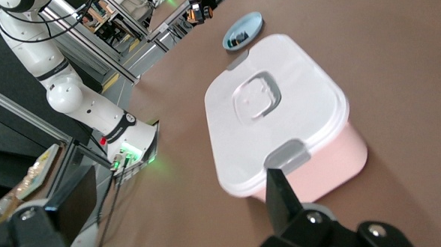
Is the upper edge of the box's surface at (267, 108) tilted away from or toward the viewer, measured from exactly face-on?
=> Away
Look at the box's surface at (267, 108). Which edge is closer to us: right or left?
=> Right
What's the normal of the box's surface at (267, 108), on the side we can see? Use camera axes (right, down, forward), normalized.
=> (-0.66, -0.52, -0.55)
